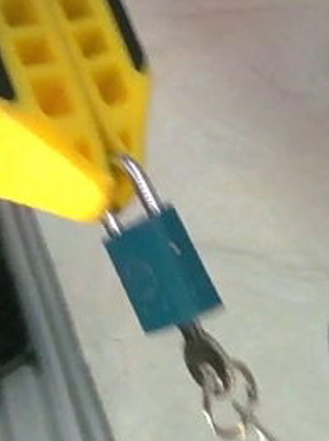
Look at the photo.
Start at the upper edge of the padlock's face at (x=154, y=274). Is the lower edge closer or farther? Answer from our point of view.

farther

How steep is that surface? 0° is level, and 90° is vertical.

54 degrees

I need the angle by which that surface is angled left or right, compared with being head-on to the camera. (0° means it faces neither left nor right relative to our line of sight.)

left by 43 degrees

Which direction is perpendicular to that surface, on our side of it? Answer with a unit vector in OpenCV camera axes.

(-0.63, 0.27, -0.73)

